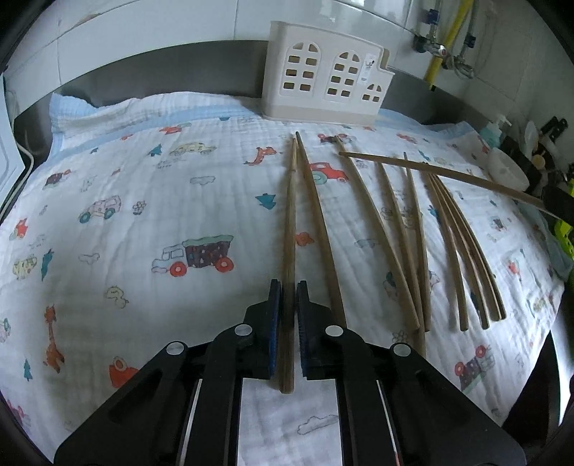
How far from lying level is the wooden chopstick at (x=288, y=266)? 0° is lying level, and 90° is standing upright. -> 1 degree.
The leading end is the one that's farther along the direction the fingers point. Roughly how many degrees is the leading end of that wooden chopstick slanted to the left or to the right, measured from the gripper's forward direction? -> 2 degrees right.
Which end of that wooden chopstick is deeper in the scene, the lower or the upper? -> Upper.
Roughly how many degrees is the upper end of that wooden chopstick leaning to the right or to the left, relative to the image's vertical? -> 2 degrees right.
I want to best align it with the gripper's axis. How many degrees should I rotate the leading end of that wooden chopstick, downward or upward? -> Turn it 37 degrees down.
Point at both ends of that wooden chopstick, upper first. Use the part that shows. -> (x=293, y=137) and (x=284, y=393)
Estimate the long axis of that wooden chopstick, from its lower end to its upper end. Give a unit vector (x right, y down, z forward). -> (0.04, -0.79, 0.61)
